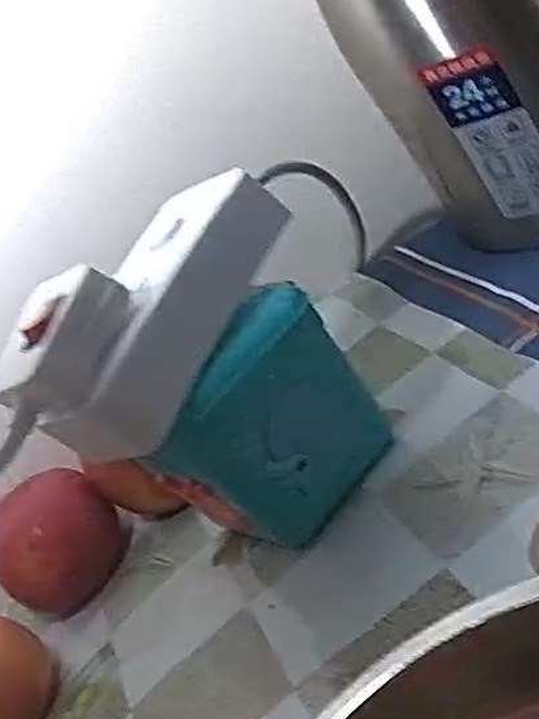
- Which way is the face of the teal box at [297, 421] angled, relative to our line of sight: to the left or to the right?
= To the right
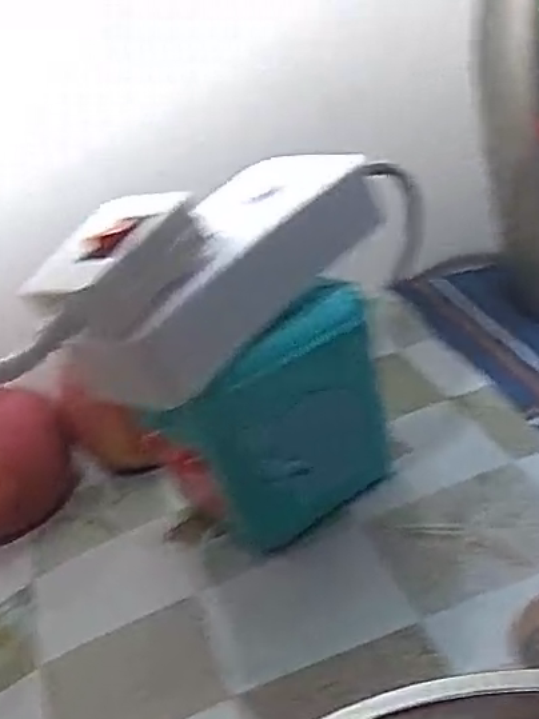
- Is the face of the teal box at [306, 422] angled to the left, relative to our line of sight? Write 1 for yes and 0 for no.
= 0
